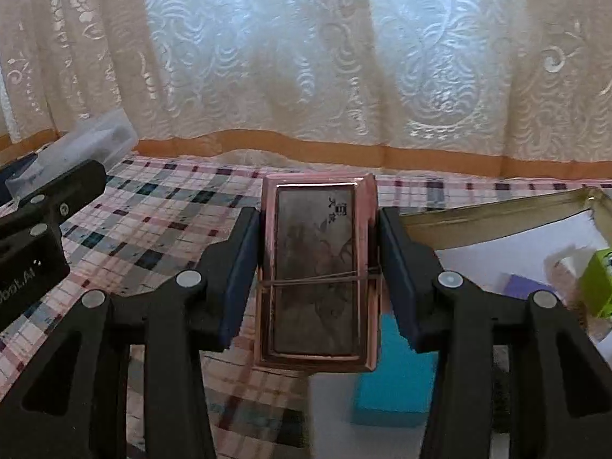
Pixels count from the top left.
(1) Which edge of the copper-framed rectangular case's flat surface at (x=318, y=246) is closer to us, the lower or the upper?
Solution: lower
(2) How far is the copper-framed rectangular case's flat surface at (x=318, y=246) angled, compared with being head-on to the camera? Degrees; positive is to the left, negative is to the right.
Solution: 8
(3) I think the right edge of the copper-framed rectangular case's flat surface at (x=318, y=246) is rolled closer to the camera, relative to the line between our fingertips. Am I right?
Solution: yes
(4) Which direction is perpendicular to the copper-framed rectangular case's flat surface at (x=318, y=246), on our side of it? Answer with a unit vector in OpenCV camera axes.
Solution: x=-0.17, y=-0.28, z=-0.94
